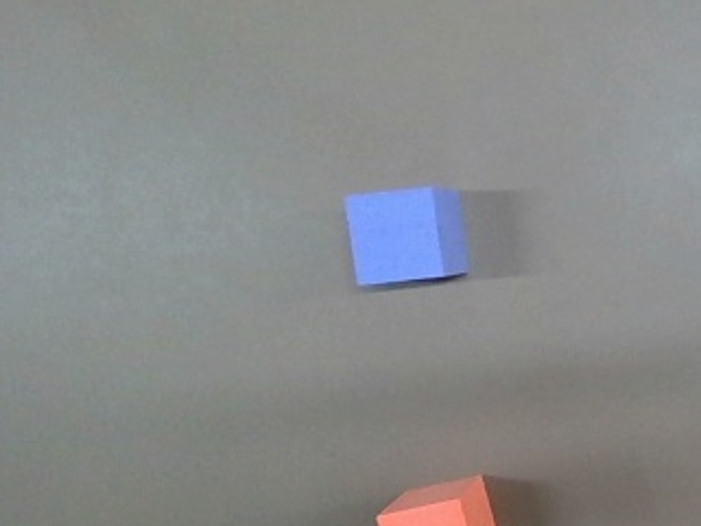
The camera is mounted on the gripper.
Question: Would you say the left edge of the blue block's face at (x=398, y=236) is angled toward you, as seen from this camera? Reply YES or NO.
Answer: NO

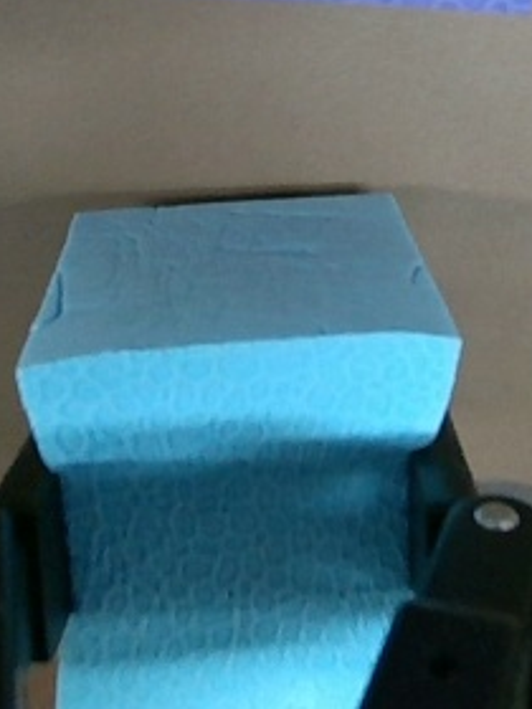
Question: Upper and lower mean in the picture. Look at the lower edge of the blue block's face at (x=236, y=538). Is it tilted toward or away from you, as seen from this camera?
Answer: Away

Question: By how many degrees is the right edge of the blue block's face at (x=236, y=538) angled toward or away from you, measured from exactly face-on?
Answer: 2° away

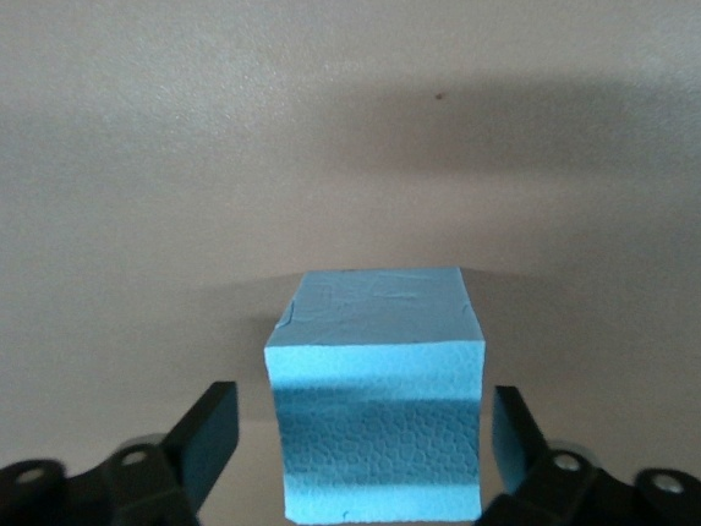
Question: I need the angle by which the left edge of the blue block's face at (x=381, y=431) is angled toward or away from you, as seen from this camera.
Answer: 2° away

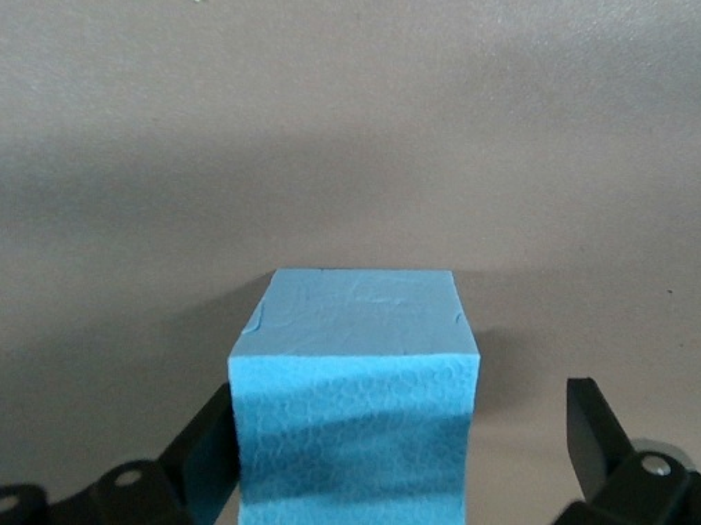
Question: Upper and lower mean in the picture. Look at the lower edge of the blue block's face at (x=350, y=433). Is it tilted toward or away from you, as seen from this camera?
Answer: Away

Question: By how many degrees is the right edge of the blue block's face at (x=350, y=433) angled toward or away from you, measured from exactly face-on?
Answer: 3° toward

